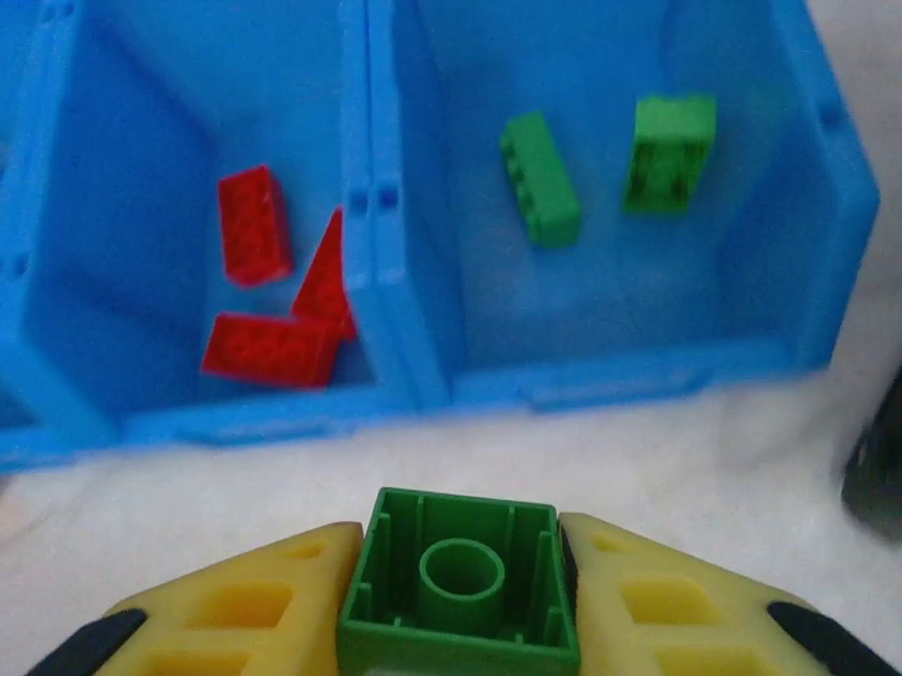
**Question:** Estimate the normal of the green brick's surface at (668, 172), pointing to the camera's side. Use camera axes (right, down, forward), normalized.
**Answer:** [-0.14, 0.95, -0.28]

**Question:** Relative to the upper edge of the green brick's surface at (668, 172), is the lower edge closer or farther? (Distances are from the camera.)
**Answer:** Farther

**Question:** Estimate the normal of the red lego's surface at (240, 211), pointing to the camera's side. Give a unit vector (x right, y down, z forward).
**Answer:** [-0.12, -0.27, -0.96]

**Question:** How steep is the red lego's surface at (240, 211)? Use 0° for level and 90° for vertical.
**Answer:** 4 degrees

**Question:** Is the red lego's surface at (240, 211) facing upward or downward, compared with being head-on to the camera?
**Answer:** Up

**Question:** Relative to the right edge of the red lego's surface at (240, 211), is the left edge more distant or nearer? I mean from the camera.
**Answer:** More distant

